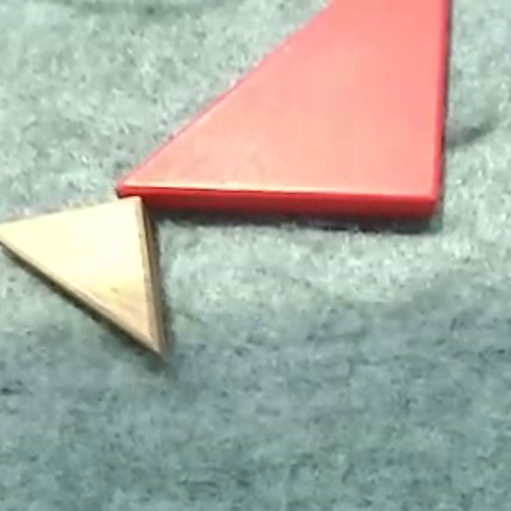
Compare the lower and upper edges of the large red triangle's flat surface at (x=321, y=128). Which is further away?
Upper
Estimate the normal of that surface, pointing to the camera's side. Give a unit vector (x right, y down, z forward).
x=-0.14, y=-0.35, z=-0.93
